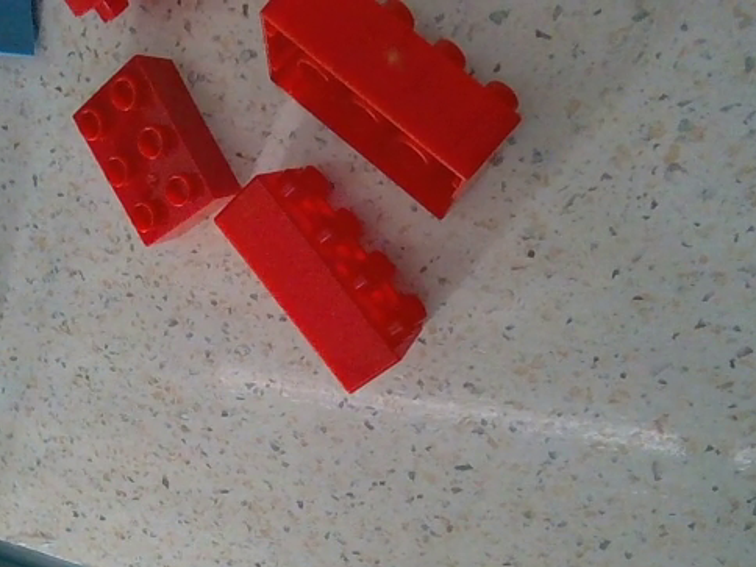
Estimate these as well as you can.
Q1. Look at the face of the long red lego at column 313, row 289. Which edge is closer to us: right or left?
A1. right

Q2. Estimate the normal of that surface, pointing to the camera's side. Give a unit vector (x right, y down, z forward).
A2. (-0.22, 0.20, -0.95)

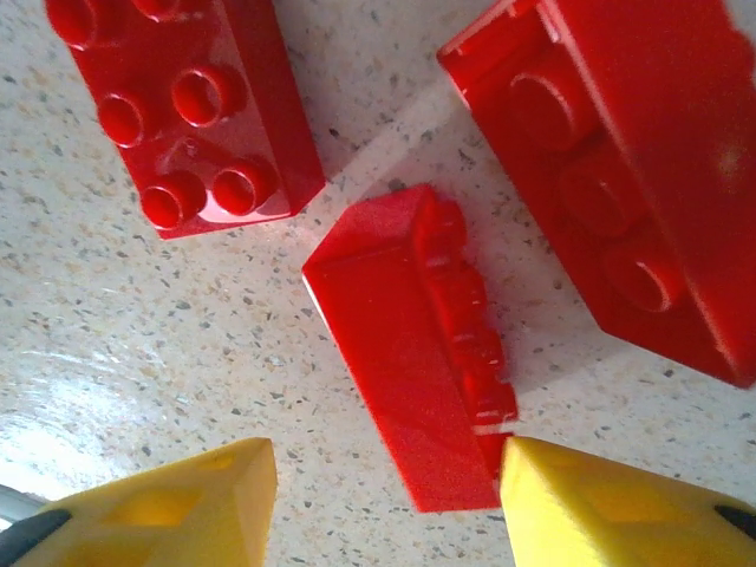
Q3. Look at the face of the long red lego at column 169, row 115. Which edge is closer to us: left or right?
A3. right

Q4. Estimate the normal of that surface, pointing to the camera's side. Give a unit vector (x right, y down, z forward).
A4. (-0.14, 0.49, -0.86)

